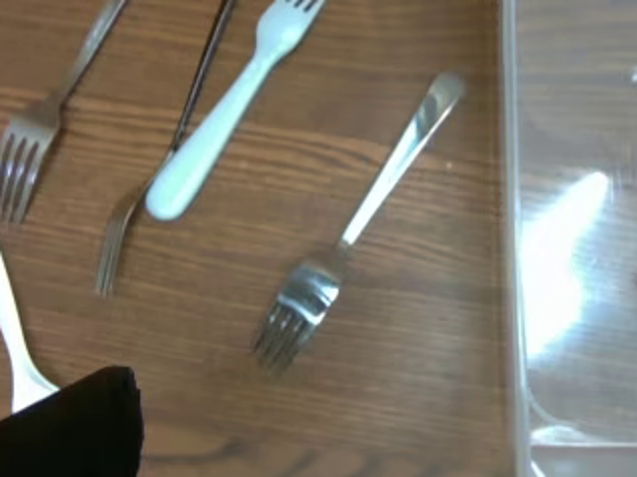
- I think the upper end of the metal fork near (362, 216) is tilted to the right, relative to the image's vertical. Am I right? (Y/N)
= Y
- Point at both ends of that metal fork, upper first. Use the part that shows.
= (456, 75) and (262, 366)
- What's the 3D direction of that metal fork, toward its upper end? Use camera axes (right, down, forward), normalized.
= [0.55, -0.83, 0.06]
